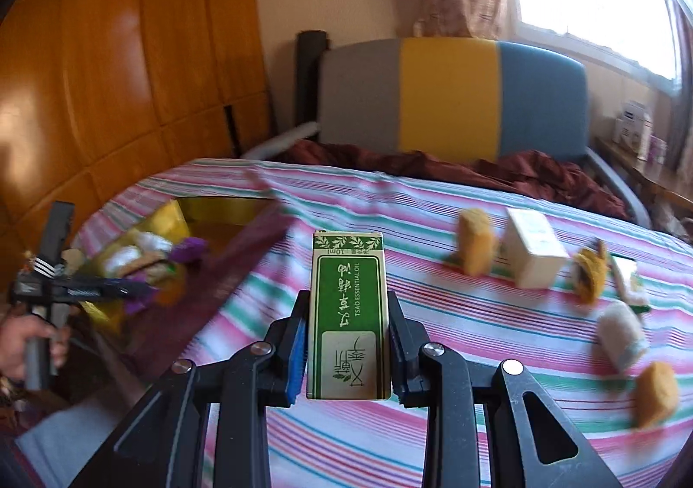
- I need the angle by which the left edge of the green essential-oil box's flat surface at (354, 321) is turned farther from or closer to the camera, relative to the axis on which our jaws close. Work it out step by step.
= Normal (right, down, forward): [0.02, -0.51, -0.86]
Line between the fingertips: [1.00, 0.00, 0.01]
Result: 0 deg
